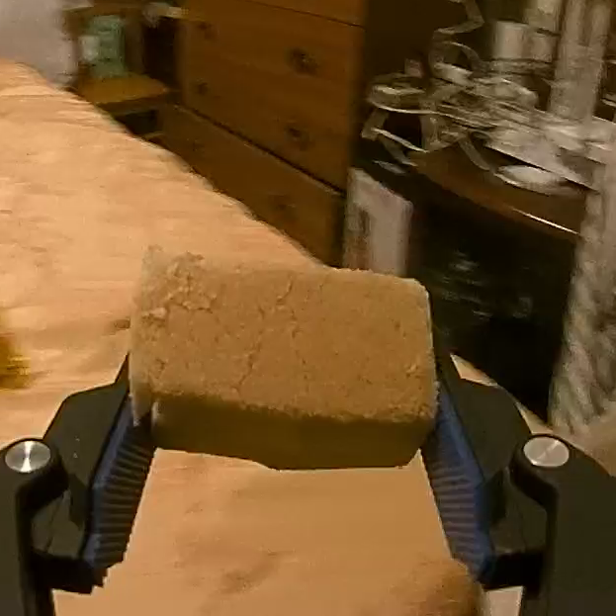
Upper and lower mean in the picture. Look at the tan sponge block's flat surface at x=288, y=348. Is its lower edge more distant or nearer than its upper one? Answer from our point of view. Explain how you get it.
Normal (right, down, forward): [0.15, -0.41, -0.90]
Result: Nearer
